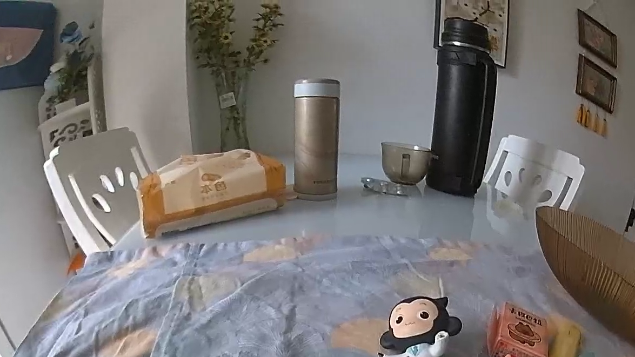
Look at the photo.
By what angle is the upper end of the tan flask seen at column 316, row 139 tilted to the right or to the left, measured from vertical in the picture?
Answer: Right by 1°
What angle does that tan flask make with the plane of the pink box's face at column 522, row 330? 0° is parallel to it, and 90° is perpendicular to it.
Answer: 88°
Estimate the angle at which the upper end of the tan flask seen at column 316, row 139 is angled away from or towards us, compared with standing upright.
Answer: Away by 2°
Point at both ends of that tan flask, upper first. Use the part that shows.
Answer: column 318, row 78 and column 315, row 200
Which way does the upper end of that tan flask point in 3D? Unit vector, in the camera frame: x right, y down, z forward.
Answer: [0.02, -0.98, -0.18]
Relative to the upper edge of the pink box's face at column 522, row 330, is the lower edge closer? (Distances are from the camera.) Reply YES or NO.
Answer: YES
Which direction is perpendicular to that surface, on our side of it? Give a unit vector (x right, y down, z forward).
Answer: [0.01, -0.98, -0.22]
